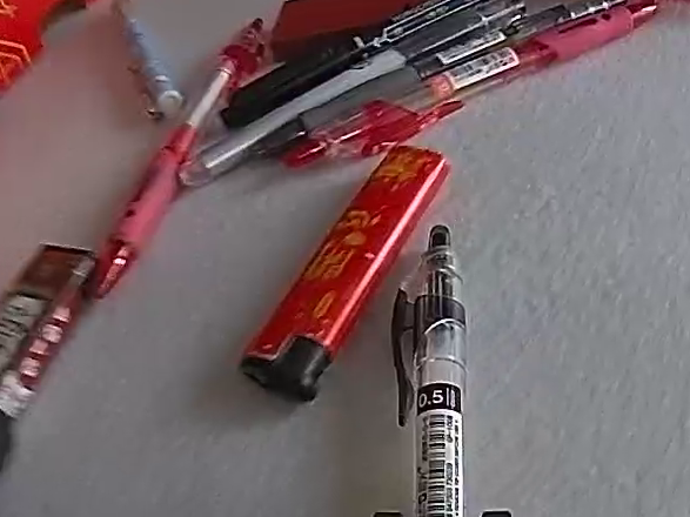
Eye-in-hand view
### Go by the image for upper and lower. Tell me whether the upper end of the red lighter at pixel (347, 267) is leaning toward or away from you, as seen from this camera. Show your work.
Ends: upper (430, 147); lower (267, 389)
Axis, lower to upper (right, down, forward): [0.47, -0.69, 0.54]
Result: away

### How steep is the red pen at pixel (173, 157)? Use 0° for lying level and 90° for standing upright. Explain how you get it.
Ends: upper (263, 22); lower (94, 299)
Axis, lower to upper (right, down, forward): [0.22, -0.72, 0.66]
Up: [-0.24, -0.68, -0.70]
Result: 1 deg

